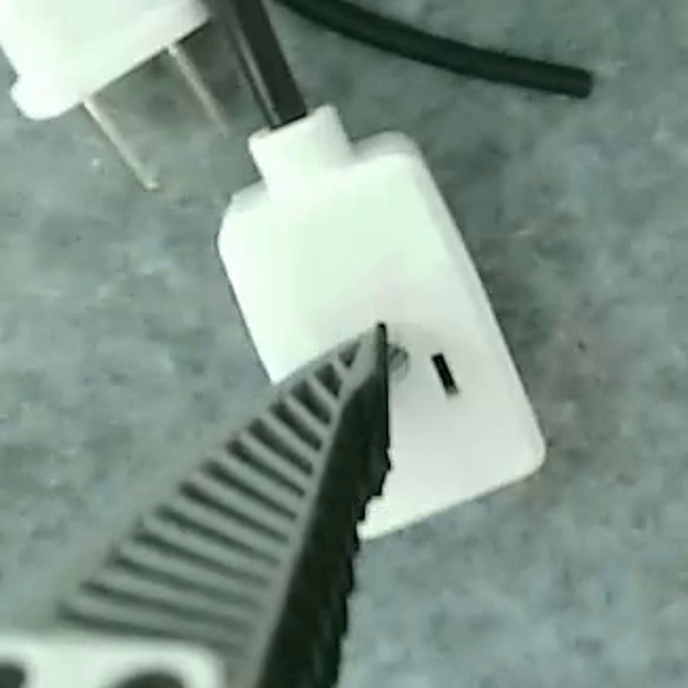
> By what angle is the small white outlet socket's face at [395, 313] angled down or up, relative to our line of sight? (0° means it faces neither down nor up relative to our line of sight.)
down by 19°
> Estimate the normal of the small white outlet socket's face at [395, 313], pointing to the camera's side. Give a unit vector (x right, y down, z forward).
[-0.04, 0.35, -0.94]
